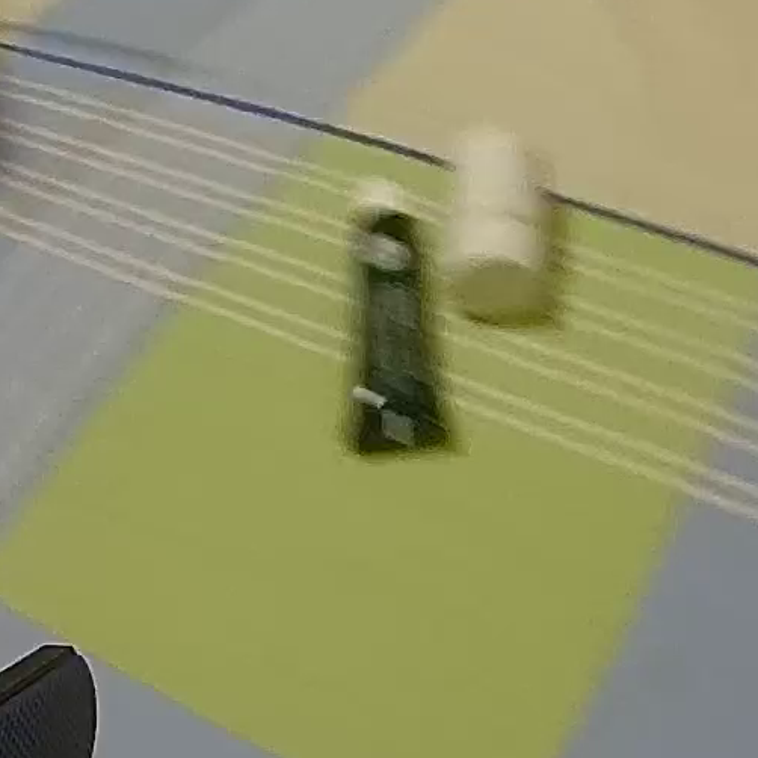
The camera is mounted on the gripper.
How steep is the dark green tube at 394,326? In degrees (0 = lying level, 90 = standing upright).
6 degrees.
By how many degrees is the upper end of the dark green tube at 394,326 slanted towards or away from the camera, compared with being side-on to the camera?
Away from the camera by 32 degrees.
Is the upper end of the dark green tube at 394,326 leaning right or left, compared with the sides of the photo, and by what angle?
Left by 4 degrees.
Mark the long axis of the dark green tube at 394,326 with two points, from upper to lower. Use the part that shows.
384,198 and 404,455
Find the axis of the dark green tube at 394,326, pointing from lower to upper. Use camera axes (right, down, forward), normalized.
(-0.06, -0.88, 0.48)
